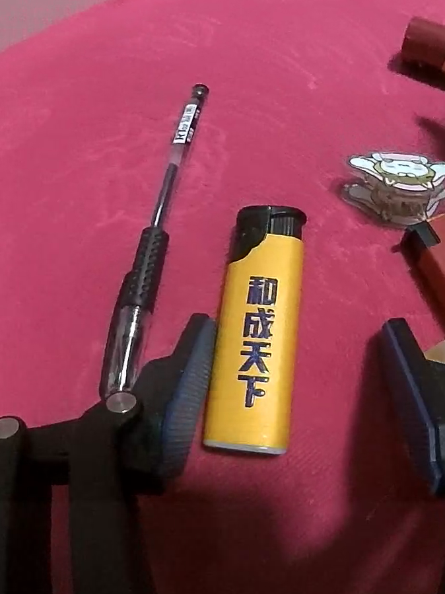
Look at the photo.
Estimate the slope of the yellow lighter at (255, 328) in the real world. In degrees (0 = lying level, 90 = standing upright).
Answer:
1 degree
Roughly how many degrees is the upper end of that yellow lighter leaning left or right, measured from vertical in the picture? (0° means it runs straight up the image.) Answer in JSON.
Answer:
{"direction": "right", "degrees": 4}
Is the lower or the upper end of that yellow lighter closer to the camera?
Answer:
lower
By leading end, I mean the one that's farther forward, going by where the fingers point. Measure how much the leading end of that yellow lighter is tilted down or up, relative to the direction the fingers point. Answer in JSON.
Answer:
{"direction": "up", "degrees": 43}
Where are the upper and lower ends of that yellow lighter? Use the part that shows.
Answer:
(265, 204) and (247, 452)
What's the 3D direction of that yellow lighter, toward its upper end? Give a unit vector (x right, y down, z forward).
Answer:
[0.11, -0.92, 0.38]
